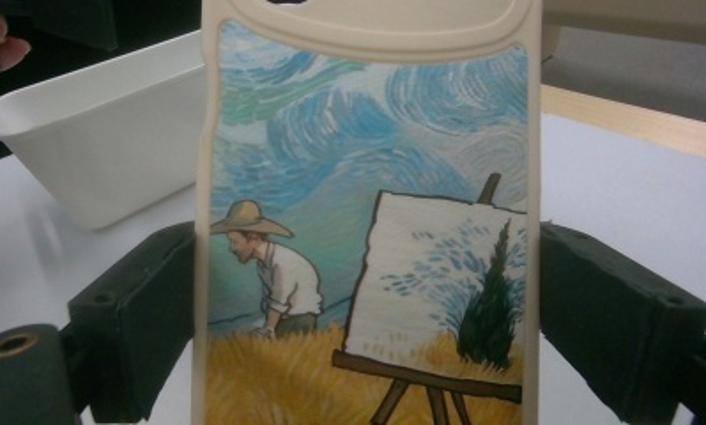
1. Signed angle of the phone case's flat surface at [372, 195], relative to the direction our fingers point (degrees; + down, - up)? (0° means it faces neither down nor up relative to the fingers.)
-21
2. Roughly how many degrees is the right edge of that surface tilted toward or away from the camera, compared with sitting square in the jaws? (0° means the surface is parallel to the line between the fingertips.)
1° toward
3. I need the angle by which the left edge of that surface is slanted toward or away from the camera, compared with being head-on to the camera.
6° toward
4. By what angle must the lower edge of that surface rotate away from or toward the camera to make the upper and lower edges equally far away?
Turn it 6° away from the camera
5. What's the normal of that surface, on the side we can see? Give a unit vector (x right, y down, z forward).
x=0.06, y=-0.05, z=-1.00
